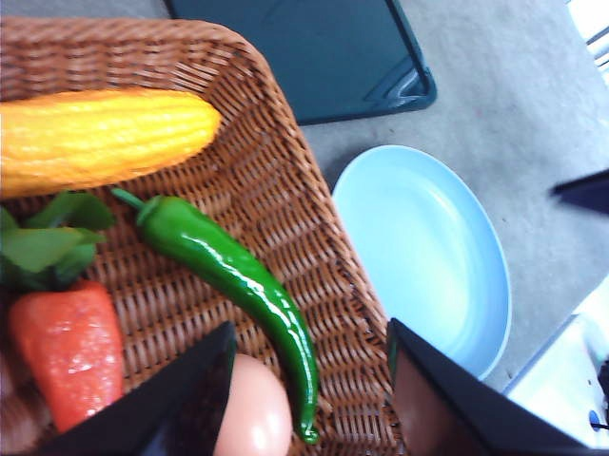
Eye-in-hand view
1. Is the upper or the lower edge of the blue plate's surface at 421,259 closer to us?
Lower.
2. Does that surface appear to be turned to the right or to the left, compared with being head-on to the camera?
Right.
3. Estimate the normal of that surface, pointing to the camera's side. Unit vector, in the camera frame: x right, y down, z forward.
x=0.51, y=-0.31, z=-0.80
